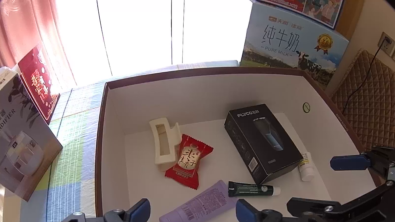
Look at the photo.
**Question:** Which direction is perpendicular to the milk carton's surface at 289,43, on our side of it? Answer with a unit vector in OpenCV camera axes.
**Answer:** [-0.12, 0.66, -0.74]

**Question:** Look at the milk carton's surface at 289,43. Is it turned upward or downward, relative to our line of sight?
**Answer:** Down.

